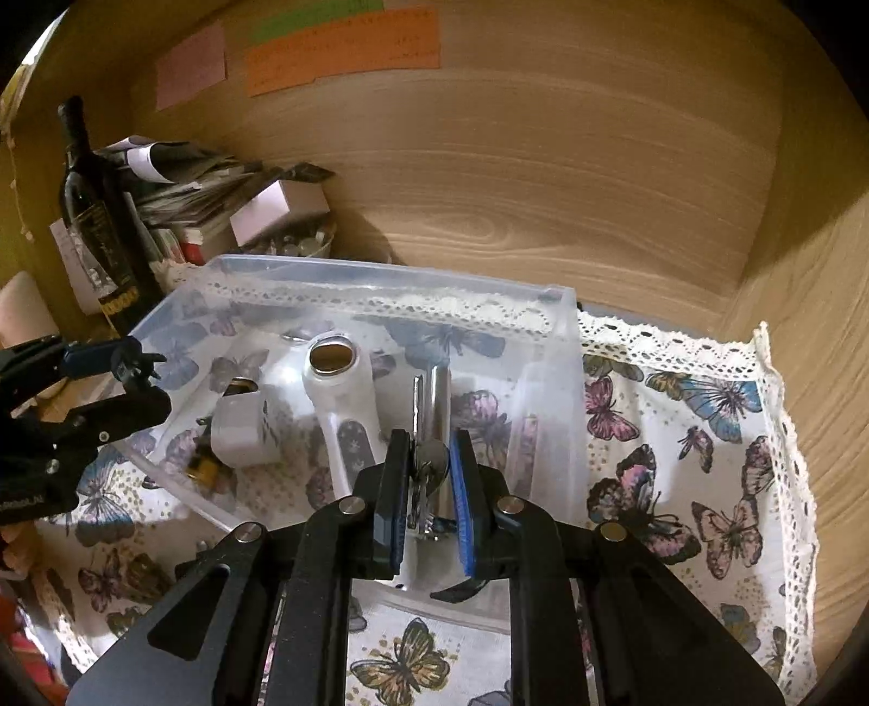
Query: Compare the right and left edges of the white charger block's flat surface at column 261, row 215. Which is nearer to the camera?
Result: right
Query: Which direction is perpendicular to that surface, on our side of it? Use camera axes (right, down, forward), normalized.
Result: x=-0.20, y=0.43, z=-0.88
